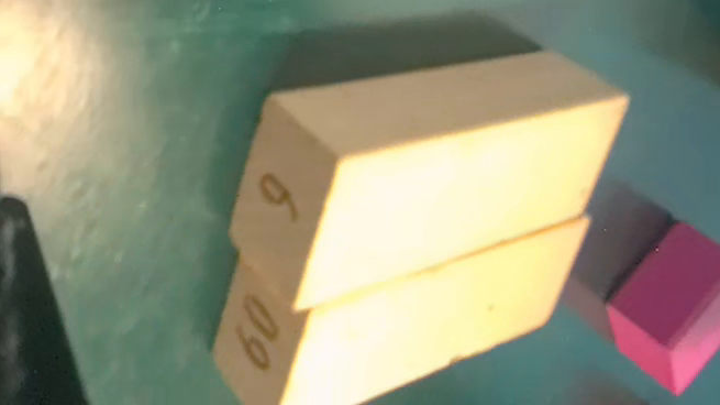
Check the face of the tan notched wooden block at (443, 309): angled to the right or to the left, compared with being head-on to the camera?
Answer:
Right.
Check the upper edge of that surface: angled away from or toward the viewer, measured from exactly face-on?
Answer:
Toward.
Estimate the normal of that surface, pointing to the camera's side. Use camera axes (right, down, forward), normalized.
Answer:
(0.69, 0.55, -0.46)
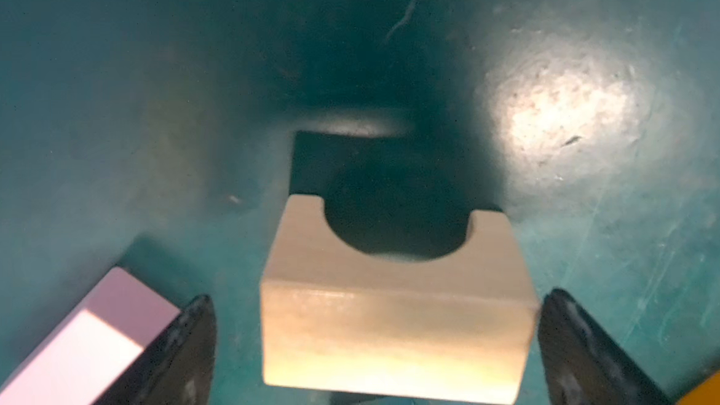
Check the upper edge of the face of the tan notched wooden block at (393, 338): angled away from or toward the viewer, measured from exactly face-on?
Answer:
Toward.
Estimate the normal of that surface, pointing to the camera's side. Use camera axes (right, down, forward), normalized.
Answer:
(-0.06, 0.58, -0.81)
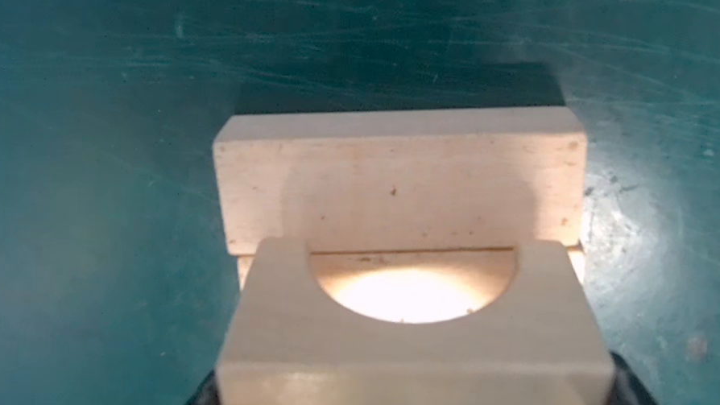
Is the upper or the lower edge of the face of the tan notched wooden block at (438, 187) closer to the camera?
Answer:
Upper.
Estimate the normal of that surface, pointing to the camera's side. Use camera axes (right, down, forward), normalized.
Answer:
(-0.08, 0.40, -0.91)
